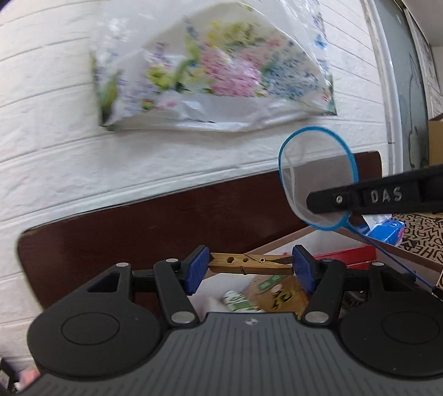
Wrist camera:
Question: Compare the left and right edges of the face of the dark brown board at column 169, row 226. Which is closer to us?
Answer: Left

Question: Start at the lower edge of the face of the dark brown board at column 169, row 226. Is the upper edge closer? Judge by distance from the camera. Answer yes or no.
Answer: Yes

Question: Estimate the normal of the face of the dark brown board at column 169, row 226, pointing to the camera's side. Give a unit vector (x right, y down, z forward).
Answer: [0.45, 0.12, -0.88]

